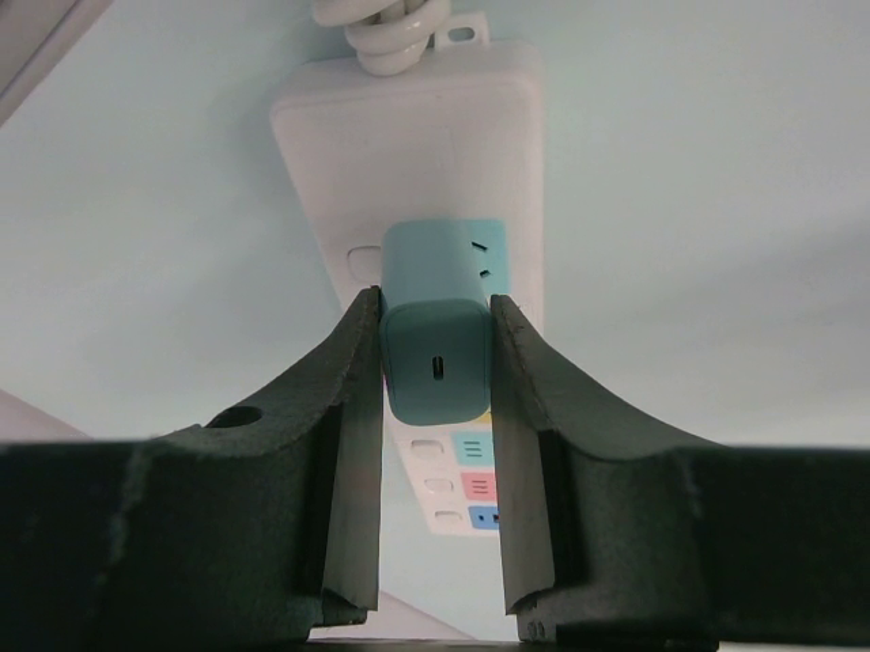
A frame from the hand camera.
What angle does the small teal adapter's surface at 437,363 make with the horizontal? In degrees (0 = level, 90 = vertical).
6°
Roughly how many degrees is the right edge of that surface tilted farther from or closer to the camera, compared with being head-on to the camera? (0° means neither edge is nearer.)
farther by 1°
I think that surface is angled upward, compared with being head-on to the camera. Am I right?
no
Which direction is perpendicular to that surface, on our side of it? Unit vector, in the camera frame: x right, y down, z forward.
x=0.01, y=0.49, z=-0.87
